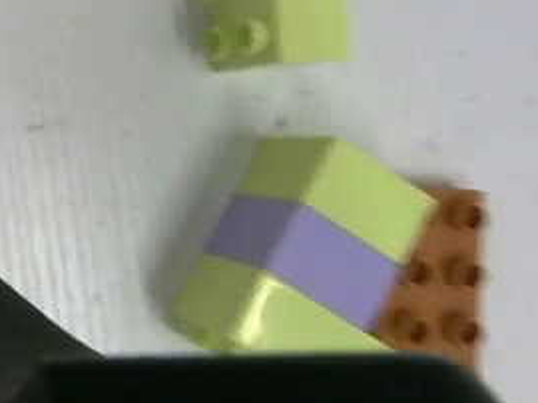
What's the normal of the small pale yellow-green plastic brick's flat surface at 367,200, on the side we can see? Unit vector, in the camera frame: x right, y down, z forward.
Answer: x=0.52, y=0.06, z=-0.85
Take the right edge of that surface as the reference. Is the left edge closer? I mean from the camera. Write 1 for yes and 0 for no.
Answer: 1
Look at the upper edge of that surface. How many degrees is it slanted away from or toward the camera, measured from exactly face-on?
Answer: 4 deg toward
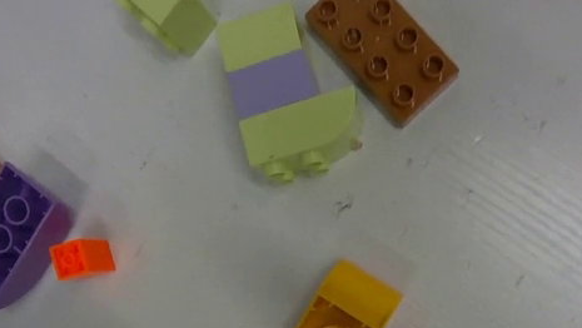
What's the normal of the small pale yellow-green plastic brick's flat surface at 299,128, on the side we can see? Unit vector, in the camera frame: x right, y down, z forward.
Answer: x=-0.22, y=-0.16, z=-0.96
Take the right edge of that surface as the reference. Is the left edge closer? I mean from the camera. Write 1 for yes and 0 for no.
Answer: 0
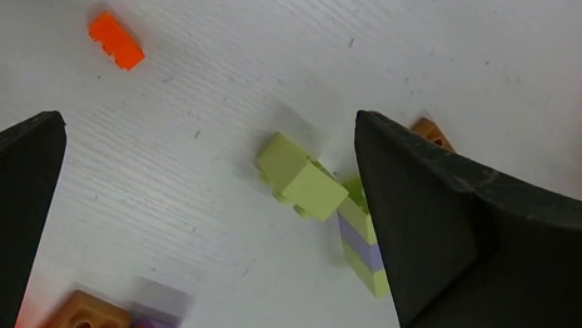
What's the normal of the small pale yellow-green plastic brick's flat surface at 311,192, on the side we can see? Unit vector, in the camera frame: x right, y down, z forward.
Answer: x=0.42, y=0.47, z=-0.77
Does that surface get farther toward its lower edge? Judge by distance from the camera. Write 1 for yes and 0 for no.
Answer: 1
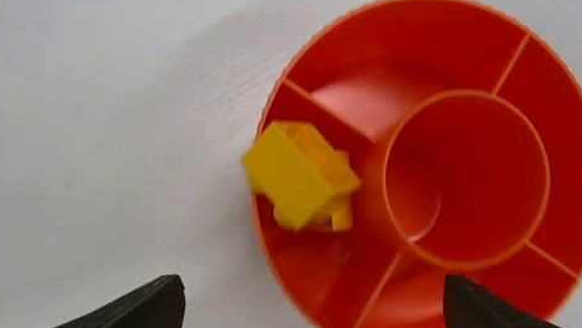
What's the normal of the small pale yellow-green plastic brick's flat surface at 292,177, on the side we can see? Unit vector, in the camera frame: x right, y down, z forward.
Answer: x=-0.38, y=0.05, z=-0.92
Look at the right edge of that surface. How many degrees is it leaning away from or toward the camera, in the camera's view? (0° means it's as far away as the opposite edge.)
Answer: 23 deg toward
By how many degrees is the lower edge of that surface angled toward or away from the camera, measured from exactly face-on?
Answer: 5 deg away
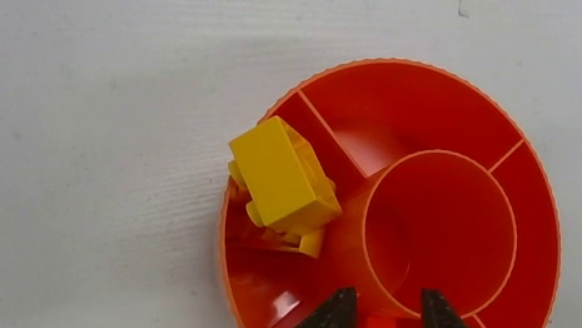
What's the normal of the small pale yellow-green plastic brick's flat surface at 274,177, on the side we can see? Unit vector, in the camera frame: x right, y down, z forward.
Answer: x=-0.32, y=-0.24, z=-0.92
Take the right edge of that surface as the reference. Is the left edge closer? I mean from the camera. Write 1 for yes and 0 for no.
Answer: 0
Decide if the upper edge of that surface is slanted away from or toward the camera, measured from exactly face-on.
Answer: away
